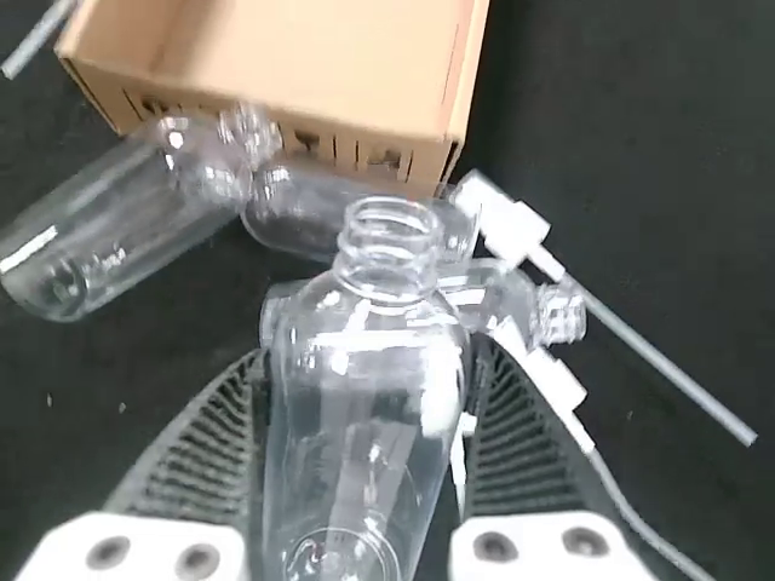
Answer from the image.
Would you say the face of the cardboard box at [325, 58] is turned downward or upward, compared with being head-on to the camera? Up.
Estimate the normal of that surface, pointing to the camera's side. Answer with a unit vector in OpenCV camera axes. (0.07, -0.32, -0.95)
